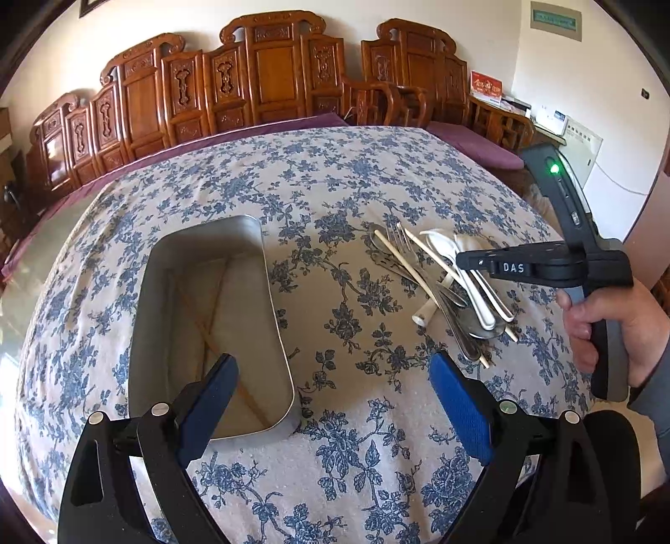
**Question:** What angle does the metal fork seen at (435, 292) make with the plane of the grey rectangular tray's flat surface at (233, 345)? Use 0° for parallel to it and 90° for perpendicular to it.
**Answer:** 2 deg

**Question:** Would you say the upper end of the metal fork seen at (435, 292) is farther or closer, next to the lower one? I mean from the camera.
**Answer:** farther

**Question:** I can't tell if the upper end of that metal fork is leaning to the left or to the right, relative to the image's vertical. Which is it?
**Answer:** left

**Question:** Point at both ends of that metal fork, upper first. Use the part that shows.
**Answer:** (389, 226) and (476, 361)

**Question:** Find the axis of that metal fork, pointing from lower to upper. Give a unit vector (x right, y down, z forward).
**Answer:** (-0.29, -0.70, 0.65)

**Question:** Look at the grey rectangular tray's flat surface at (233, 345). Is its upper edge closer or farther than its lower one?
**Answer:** farther

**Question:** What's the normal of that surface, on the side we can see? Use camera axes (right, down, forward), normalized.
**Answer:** (0.03, -0.67, -0.75)

